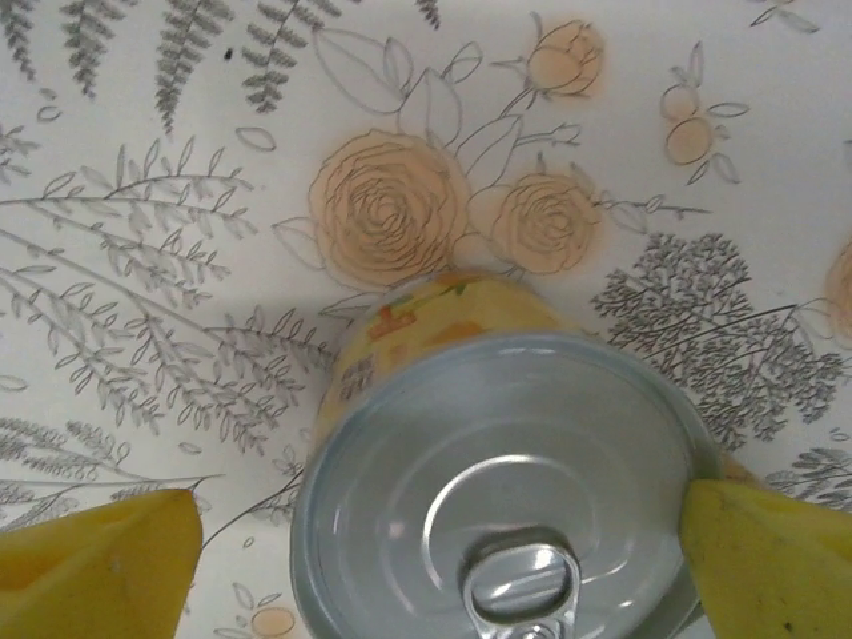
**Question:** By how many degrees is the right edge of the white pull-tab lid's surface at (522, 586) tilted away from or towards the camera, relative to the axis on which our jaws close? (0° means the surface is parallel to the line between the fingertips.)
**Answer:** away by 6°

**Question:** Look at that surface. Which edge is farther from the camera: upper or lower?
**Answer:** lower

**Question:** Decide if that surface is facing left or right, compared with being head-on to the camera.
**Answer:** right

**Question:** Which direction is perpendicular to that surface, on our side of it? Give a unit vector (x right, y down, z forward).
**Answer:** x=0.08, y=0.27, z=-0.96

